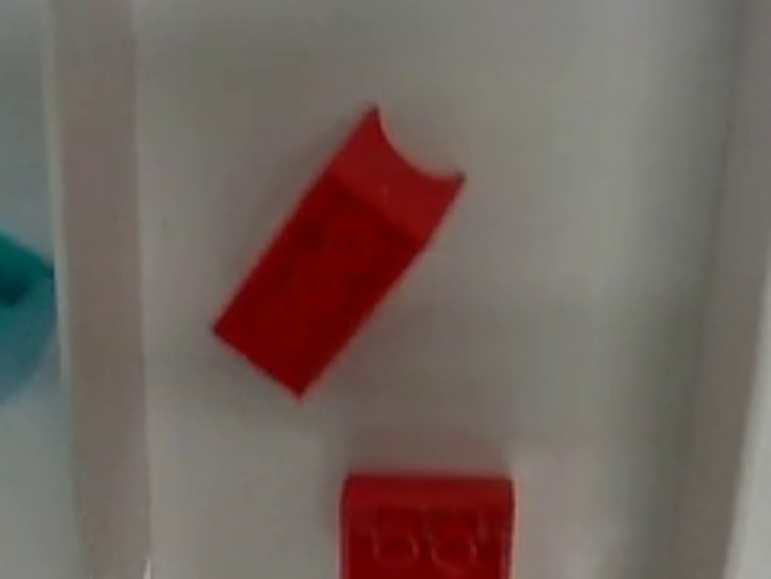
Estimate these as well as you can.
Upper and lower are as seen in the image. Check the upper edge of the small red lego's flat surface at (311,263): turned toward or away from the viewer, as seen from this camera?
Toward.
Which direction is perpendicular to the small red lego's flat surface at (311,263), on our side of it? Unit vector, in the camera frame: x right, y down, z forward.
x=-0.22, y=0.43, z=-0.88
